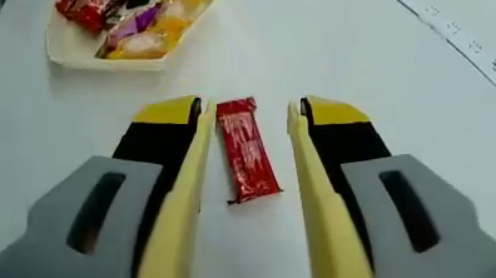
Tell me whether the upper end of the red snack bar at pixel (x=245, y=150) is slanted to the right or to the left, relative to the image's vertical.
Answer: To the left.
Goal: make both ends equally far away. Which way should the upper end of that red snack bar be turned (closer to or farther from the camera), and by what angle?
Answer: Turn it 25 degrees closer to the camera.
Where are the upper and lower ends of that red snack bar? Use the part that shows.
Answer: (x=230, y=101) and (x=262, y=197)
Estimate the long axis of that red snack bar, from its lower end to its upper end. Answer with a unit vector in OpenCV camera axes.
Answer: (-0.27, -0.85, 0.44)
